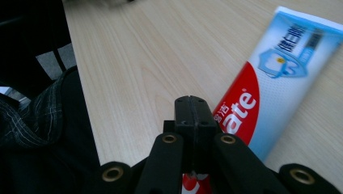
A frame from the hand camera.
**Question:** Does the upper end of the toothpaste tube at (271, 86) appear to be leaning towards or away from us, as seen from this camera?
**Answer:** away from us

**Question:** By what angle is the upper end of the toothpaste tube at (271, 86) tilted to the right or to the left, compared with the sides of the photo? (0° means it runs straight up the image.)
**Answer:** to the right by 34°

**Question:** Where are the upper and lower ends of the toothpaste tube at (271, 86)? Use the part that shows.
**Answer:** (319, 15) and (234, 143)

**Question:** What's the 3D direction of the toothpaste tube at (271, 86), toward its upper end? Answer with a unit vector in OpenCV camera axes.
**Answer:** [0.61, -0.78, 0.17]

